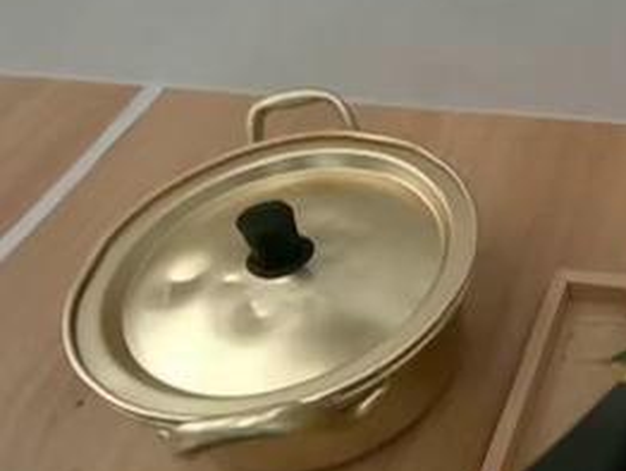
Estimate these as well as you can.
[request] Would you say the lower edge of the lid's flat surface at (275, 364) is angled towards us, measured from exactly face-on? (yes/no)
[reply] yes
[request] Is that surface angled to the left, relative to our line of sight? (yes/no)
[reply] yes
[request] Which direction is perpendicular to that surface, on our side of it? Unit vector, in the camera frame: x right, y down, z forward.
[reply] (-0.30, -0.69, -0.65)
